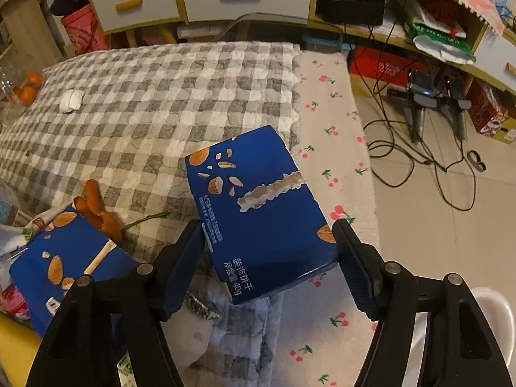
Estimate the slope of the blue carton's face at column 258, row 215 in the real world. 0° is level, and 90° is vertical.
3°
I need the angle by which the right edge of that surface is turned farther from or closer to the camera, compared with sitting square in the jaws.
3° closer
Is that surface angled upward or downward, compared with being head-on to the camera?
up
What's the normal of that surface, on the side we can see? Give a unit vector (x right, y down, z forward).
x=-0.09, y=-0.41, z=-0.91
